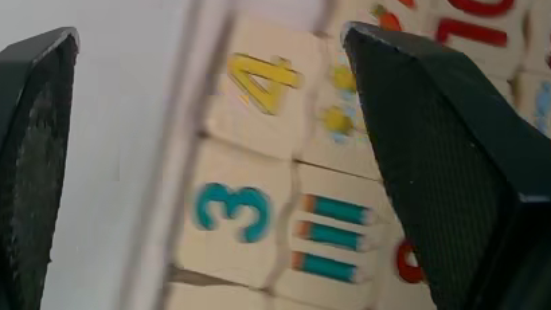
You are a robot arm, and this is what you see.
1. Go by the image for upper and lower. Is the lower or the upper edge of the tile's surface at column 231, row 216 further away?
Lower
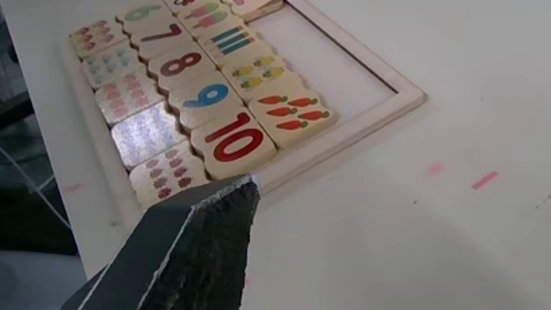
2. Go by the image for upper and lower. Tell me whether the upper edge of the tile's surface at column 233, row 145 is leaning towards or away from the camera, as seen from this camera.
Away
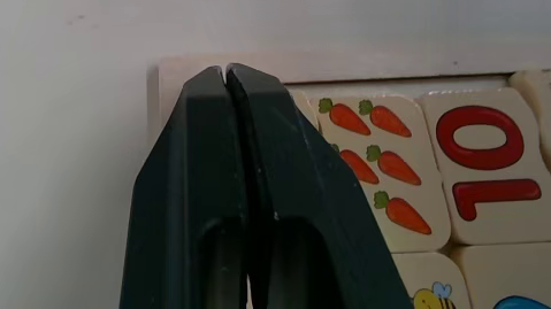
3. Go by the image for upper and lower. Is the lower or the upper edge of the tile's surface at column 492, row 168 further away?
Upper
